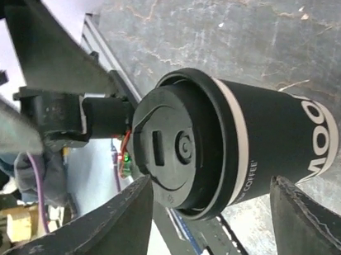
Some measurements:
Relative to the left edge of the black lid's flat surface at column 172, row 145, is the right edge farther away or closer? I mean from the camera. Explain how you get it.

Normal (right, down, forward): [-0.86, 0.07, -0.51]
Result: closer

